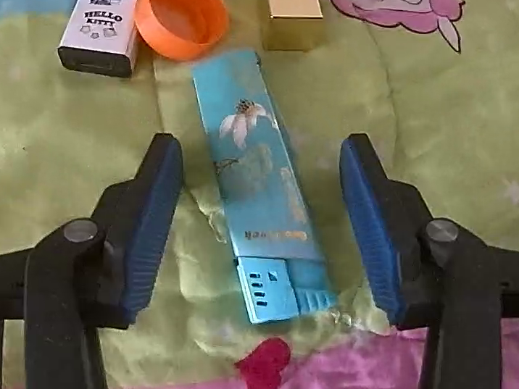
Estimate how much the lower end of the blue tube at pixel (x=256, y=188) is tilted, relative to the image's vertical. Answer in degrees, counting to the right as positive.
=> 15
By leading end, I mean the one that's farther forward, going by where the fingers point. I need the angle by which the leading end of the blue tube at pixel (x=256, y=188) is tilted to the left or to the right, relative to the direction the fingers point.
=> Left by 17°.
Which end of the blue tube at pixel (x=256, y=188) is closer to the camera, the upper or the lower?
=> Lower.
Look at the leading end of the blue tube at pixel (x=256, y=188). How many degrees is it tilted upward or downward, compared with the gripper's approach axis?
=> Up by 36°.
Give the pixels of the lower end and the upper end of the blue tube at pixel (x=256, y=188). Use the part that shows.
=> (x=292, y=320) and (x=222, y=54)
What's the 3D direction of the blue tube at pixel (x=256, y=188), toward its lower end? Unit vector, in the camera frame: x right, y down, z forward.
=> [0.24, 0.93, -0.29]
